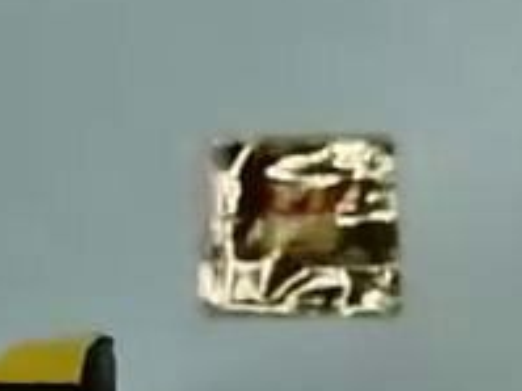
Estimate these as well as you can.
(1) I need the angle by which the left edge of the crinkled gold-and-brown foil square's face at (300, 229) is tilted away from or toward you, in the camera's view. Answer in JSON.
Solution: {"direction": "away", "degrees": 4}
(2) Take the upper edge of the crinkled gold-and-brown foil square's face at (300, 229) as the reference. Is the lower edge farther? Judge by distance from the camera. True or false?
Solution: False
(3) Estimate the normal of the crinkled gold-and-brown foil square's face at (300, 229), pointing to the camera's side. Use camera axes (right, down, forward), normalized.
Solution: [-0.13, -0.40, -0.91]
